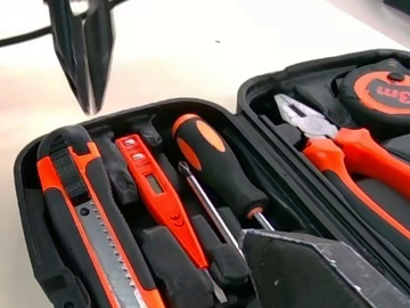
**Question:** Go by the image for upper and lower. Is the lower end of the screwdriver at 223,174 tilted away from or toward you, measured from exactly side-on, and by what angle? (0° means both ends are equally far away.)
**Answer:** Toward me by 32 degrees

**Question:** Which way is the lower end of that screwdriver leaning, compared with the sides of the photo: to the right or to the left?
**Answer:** To the right

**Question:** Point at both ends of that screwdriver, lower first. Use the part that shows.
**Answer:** 270,231 and 178,118

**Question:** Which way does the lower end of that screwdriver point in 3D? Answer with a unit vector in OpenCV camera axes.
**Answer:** (0.51, 0.65, -0.56)

